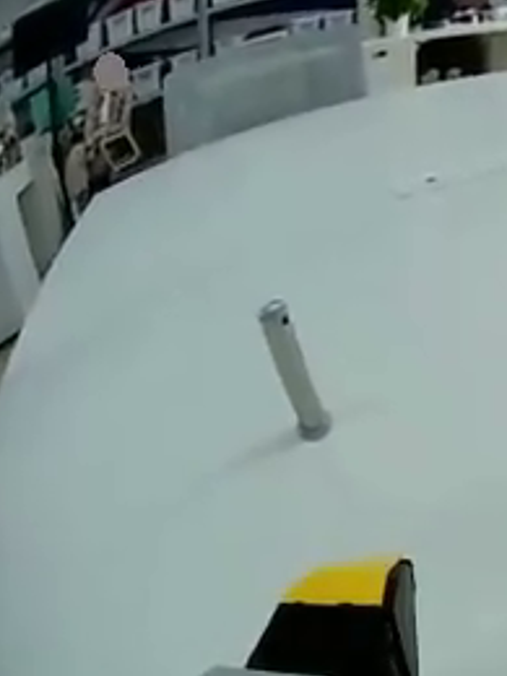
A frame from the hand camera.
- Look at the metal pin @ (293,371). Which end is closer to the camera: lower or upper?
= upper
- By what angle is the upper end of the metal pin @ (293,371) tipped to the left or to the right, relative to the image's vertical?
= left by 21 degrees
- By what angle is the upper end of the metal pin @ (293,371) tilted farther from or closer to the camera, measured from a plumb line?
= 0 degrees
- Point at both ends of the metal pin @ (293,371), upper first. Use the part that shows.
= (268,302) and (321,437)
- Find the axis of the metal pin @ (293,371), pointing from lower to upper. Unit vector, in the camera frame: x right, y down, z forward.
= x=-0.35, y=-0.81, z=-0.47
